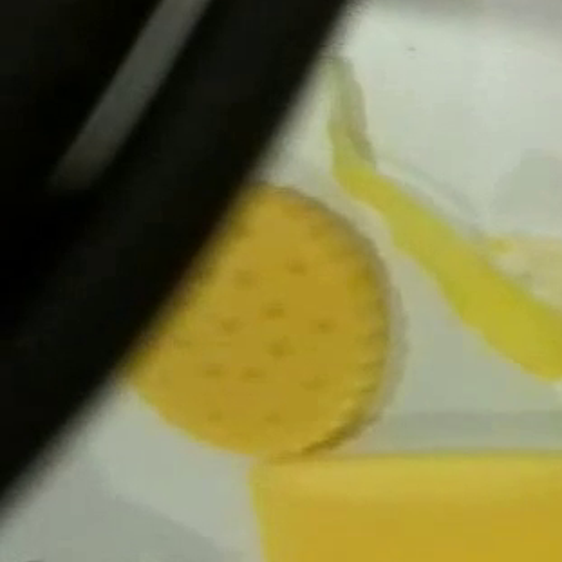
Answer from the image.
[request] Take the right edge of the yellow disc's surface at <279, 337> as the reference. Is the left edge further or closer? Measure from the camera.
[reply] further
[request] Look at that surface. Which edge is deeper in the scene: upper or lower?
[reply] the lower edge
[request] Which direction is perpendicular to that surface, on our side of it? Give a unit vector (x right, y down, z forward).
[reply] [-0.60, 0.16, -0.79]
